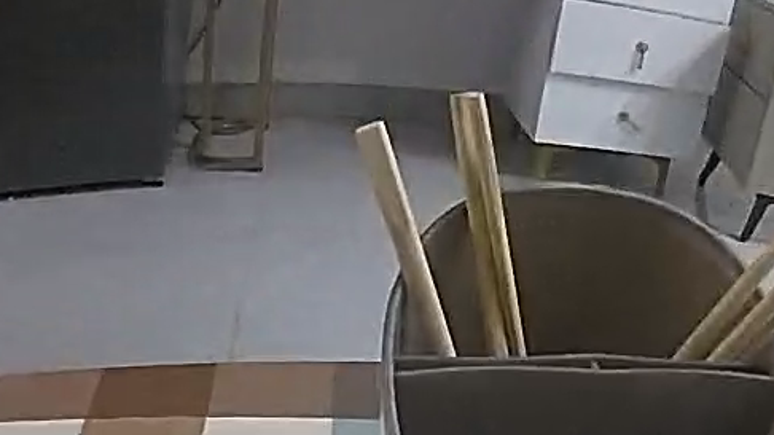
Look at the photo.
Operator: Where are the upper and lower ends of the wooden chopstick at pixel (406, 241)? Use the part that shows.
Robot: (367, 123) and (445, 359)
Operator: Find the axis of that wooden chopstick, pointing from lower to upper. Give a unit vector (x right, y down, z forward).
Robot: (-0.31, -0.91, -0.26)
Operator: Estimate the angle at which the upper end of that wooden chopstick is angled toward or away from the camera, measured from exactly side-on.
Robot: 17° toward
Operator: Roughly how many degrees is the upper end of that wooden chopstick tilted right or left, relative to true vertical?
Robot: 23° left
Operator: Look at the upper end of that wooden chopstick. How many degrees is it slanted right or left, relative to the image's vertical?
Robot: 18° left
